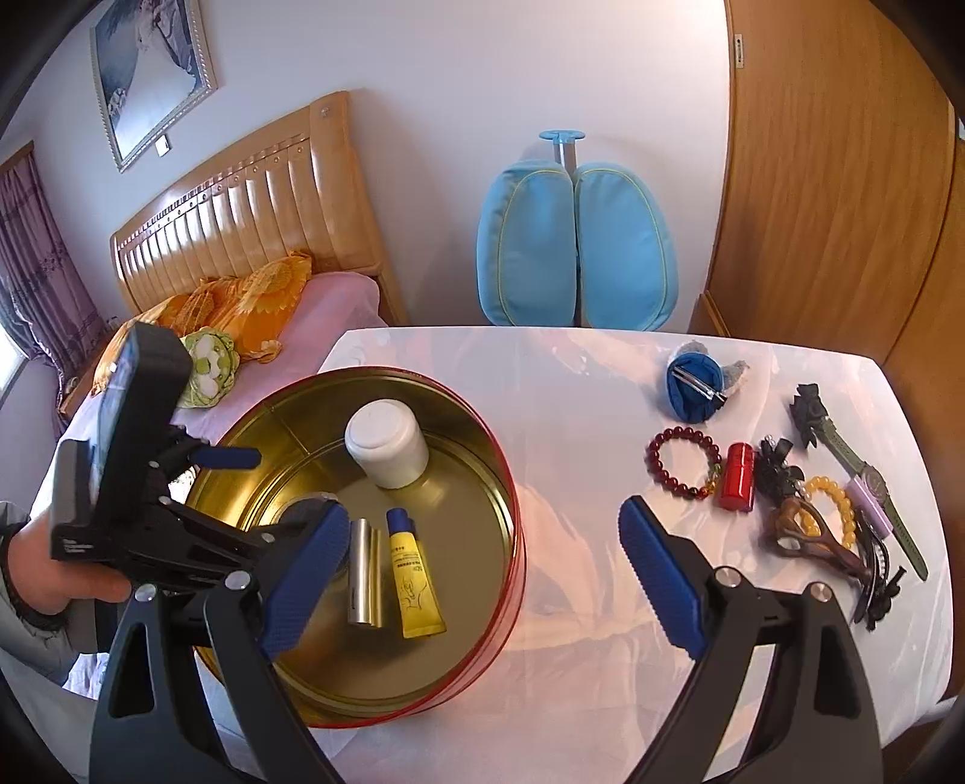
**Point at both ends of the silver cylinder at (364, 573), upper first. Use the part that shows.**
(365, 518) and (366, 627)

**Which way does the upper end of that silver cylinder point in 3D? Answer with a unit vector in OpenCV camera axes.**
(-0.13, -0.71, 0.69)

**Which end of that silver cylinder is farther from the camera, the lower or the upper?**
upper

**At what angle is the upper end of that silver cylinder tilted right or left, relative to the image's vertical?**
left by 1 degree

